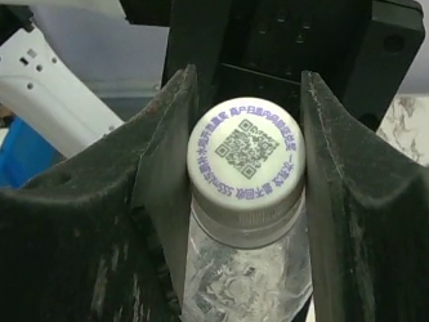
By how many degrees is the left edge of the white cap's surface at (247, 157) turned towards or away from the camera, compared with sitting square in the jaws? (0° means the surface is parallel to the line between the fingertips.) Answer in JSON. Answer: {"direction": "towards", "degrees": 3}
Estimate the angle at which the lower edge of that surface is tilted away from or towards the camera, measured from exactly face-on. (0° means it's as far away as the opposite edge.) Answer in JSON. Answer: {"direction": "towards", "degrees": 21}
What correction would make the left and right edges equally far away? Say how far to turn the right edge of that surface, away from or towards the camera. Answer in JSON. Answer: {"turn": "none", "degrees": 0}
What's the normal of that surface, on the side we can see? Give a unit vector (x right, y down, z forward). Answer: [-0.06, -0.35, -0.93]
